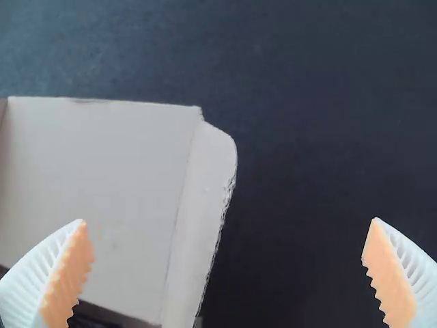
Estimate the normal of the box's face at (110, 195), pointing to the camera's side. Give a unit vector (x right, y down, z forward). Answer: [-0.18, -0.24, -0.95]
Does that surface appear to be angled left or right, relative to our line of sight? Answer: Left
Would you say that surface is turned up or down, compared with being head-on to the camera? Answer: Up
